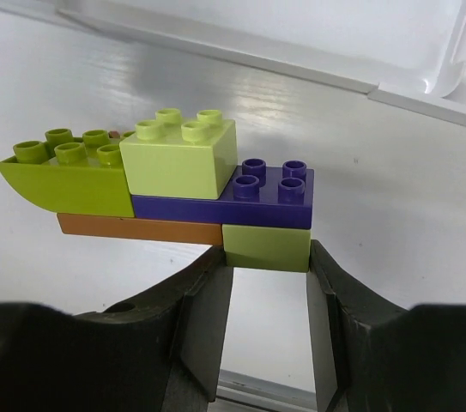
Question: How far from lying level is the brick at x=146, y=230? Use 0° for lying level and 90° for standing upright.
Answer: 1°

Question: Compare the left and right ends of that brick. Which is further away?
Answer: the left end

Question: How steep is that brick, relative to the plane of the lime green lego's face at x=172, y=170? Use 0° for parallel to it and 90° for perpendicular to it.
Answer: 1°

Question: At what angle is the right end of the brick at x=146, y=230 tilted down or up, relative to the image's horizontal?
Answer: down by 4°

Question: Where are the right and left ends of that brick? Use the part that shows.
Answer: x=223, y=235 and x=56, y=224

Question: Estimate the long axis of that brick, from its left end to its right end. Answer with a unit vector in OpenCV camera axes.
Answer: [0.97, 0.06, -0.22]

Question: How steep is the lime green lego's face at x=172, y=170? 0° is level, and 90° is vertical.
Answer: 16°

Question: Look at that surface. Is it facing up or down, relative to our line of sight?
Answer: down

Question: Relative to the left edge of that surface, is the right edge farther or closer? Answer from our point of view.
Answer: closer

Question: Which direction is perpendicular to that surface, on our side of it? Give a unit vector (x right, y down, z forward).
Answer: [-0.21, 0.49, -0.85]

